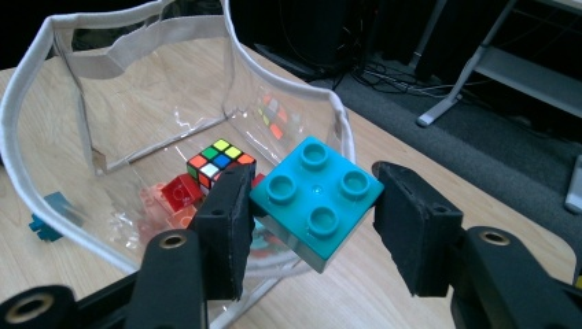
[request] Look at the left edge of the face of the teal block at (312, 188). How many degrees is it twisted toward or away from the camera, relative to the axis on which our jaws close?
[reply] Away by 2 degrees
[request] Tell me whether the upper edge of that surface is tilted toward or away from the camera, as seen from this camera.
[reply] Away
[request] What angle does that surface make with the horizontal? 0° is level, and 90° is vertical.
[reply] 16 degrees
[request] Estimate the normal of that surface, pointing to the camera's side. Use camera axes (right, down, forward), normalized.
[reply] (-0.02, -0.51, -0.86)
